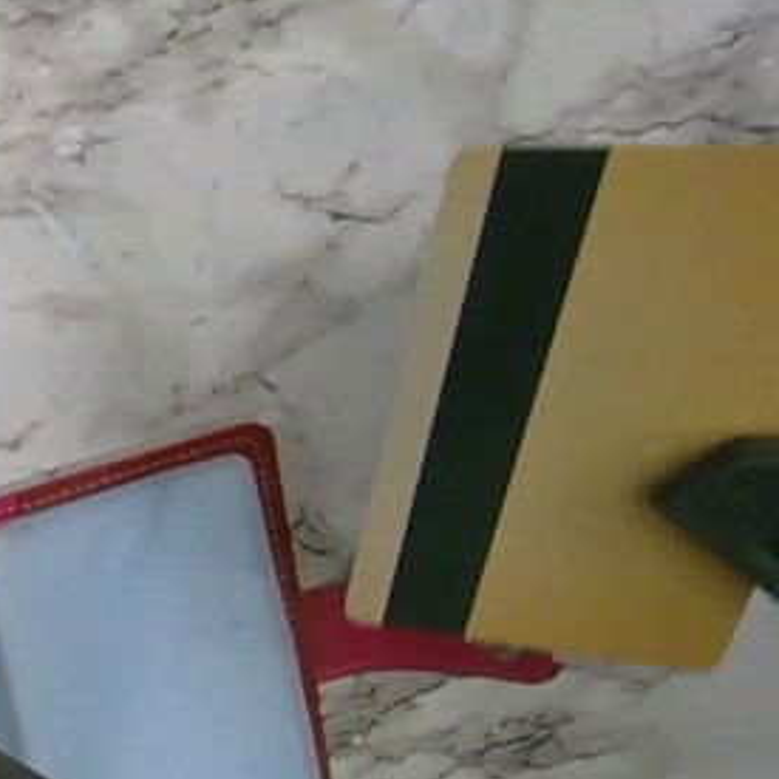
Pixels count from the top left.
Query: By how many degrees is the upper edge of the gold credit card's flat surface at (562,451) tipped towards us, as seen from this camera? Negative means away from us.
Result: 21
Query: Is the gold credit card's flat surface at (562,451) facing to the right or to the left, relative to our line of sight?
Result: Right.
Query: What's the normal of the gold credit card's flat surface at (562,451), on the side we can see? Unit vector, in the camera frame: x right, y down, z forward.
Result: [0.09, 0.31, -0.95]
